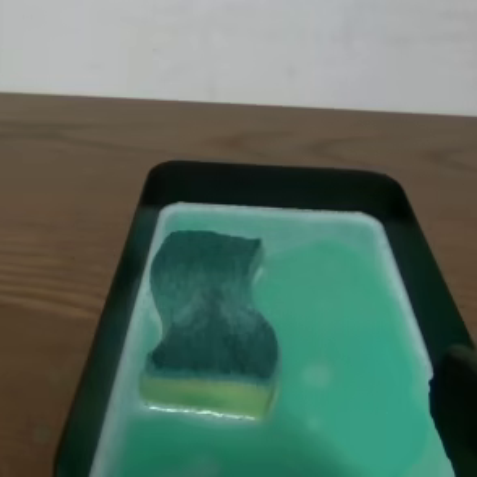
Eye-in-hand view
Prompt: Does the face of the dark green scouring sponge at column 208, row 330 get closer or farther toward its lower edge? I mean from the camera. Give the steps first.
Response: Normal (right, down, forward): x=0.06, y=-0.80, z=-0.60
Result: closer

